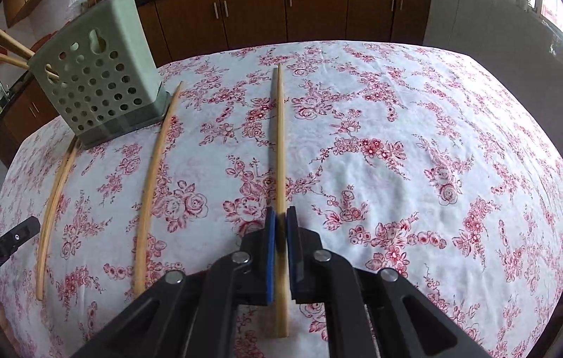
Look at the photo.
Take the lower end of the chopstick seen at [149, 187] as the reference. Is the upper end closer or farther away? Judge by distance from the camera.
Farther away
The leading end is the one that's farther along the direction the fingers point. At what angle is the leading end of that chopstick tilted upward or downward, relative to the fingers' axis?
37° up
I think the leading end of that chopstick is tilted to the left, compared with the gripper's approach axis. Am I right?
Yes
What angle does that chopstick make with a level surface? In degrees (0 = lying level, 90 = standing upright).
0°
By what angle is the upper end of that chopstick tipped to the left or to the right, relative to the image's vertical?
11° right
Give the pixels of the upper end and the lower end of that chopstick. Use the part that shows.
[181, 81] and [139, 296]
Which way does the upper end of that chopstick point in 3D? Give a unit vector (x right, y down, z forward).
x=-0.16, y=-0.82, z=0.56
